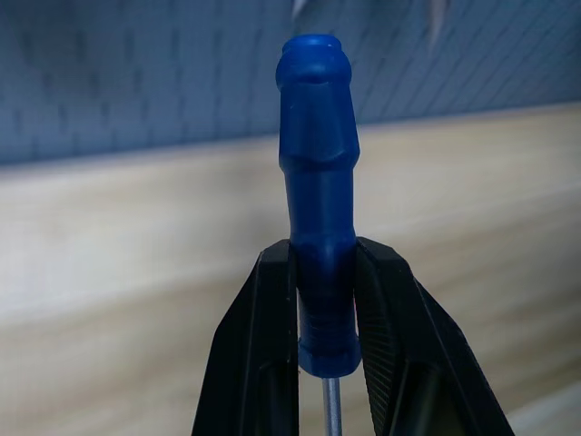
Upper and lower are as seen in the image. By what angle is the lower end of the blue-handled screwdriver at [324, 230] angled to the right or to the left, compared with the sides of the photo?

To the right by 3°.

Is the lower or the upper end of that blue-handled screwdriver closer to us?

The upper end.

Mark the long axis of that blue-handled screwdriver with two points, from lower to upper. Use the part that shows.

[333, 434] and [313, 34]

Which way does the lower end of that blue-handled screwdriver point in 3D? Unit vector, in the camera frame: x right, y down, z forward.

(0.07, 0.98, 0.18)

